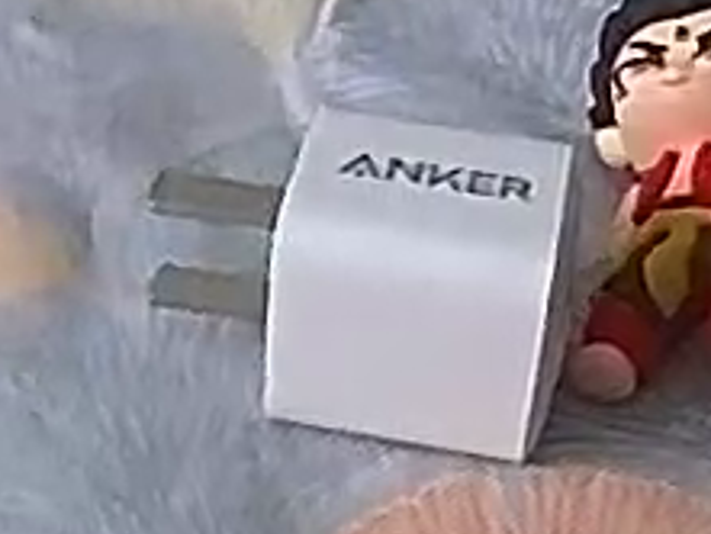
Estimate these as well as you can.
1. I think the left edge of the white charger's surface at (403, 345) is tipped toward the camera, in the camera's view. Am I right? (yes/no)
No.
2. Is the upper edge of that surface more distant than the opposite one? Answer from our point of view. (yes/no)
No.
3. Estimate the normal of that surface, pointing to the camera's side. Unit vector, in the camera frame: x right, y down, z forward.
x=-0.18, y=0.57, z=-0.80
